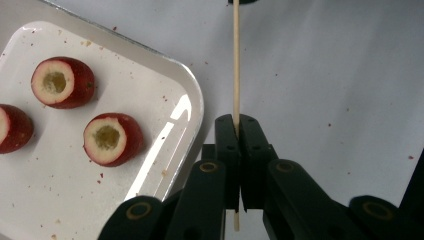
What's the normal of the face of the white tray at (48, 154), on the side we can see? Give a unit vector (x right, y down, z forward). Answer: [-0.04, -0.06, -1.00]
